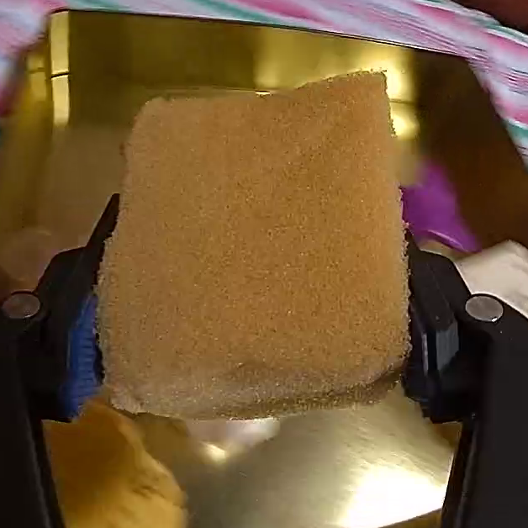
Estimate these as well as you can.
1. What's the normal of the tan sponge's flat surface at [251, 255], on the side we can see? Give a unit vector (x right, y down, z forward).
x=0.03, y=-0.32, z=-0.95
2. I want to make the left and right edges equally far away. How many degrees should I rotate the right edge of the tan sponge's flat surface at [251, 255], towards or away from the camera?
turn it 1 deg towards the camera
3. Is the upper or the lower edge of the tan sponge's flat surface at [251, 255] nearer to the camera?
lower
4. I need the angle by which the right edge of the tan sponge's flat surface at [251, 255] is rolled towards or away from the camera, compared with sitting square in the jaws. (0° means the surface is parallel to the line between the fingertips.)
0 deg
